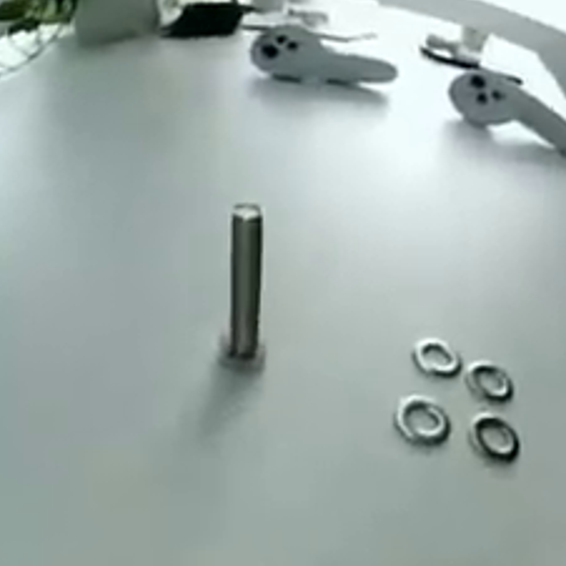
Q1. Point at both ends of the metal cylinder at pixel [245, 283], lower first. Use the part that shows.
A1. [243, 361] and [247, 206]

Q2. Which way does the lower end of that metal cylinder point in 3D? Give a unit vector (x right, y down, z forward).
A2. [-0.08, 0.78, 0.62]

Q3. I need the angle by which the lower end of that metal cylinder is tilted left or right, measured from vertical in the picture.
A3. 2° left.

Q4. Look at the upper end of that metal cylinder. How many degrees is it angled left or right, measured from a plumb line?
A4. 1° right.

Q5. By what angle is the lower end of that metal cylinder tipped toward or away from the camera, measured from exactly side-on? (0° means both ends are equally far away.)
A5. 40° away.

